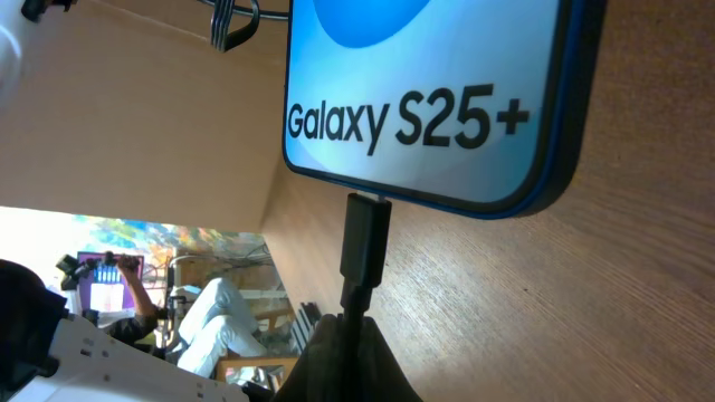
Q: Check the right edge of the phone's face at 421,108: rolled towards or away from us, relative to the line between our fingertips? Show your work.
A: Normal (right, down, forward): [-0.77, 0.04, -0.63]
Line between the fingertips: [1.00, 0.01, 0.00]
Result: towards
